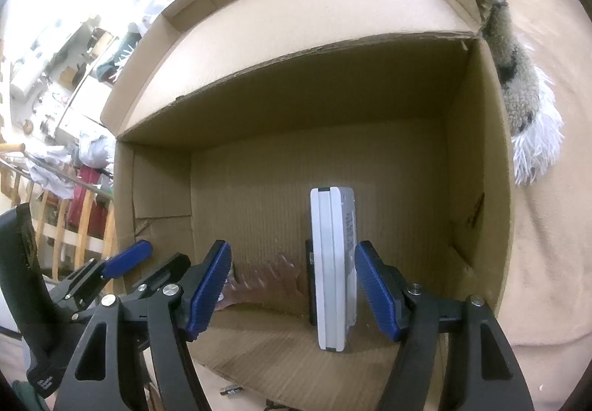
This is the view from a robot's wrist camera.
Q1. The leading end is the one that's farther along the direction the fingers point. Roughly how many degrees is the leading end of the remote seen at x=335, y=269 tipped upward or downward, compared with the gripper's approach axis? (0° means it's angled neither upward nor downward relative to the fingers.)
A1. up by 72 degrees

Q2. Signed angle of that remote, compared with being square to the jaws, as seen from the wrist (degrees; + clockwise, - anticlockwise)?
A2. -4

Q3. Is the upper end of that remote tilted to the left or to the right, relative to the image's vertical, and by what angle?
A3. left by 1 degree

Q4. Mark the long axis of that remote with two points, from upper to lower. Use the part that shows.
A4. x=331, y=186 and x=334, y=351

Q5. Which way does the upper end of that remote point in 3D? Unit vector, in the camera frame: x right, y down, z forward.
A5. x=-0.06, y=-1.00, z=-0.03

